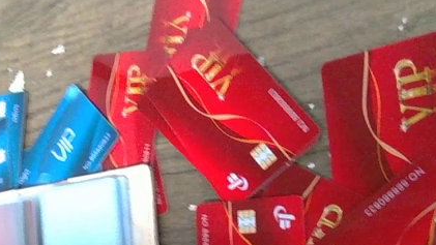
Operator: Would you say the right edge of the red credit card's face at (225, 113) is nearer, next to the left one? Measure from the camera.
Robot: Yes
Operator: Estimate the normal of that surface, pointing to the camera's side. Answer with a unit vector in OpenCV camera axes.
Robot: [-0.40, -0.26, -0.88]
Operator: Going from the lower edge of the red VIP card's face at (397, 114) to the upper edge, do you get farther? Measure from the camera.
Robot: Yes
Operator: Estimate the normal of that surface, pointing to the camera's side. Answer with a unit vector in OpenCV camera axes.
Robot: [-0.41, -0.26, -0.88]
